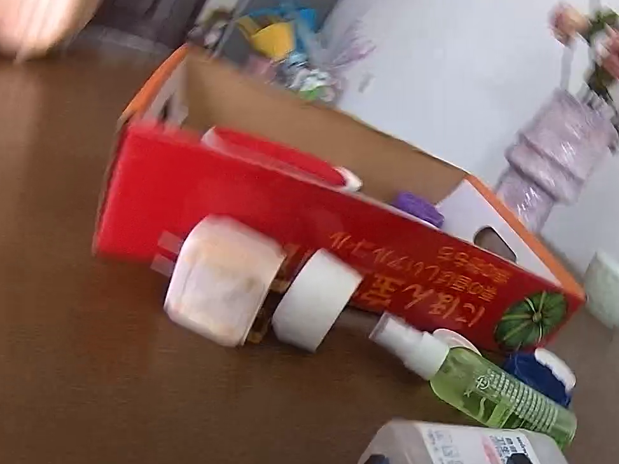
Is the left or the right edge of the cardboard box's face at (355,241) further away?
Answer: right
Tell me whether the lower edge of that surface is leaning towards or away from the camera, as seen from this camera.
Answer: away
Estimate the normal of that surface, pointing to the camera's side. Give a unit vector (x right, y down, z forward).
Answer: x=0.14, y=0.54, z=-0.83
